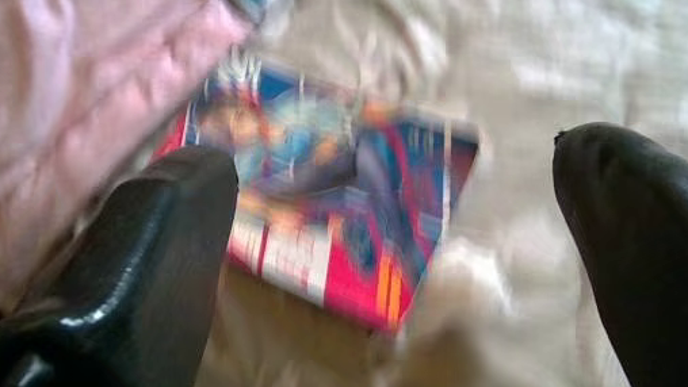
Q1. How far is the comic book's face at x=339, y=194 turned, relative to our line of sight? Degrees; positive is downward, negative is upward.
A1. -29

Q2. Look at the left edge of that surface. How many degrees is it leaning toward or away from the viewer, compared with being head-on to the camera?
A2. away by 6°

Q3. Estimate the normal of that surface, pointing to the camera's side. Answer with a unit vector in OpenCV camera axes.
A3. [-0.09, -0.48, -0.87]

